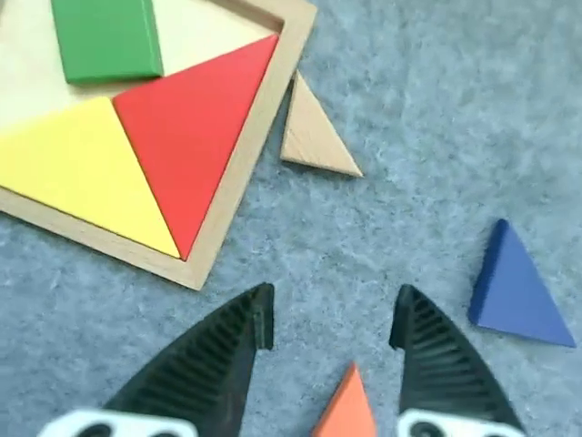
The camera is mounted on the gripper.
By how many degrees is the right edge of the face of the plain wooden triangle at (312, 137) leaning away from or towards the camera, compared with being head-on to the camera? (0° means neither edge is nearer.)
away from the camera by 5 deg
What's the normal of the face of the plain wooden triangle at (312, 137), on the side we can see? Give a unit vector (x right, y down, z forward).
(0.03, 0.12, -0.99)
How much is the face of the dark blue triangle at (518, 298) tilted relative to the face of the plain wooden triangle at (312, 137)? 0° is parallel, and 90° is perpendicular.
3 deg
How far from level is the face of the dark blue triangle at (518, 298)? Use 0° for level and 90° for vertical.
3 deg
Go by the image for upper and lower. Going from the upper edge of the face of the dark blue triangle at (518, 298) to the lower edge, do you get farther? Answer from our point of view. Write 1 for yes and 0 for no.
1
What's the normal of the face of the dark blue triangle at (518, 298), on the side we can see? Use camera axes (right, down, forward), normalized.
(-0.02, 0.10, -0.99)
